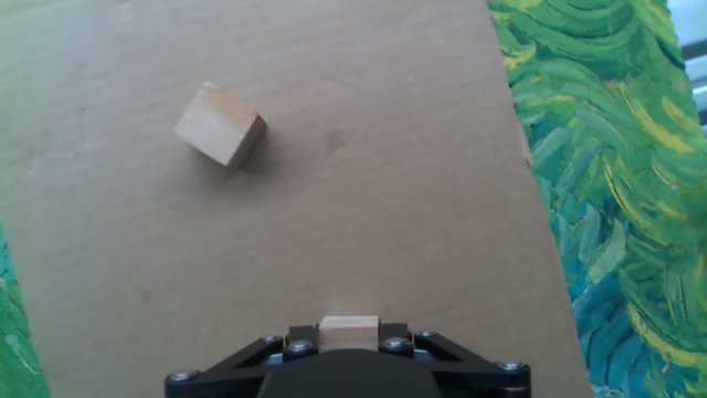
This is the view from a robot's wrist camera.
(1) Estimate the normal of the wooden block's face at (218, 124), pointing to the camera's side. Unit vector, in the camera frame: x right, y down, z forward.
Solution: (0.02, -0.02, -1.00)
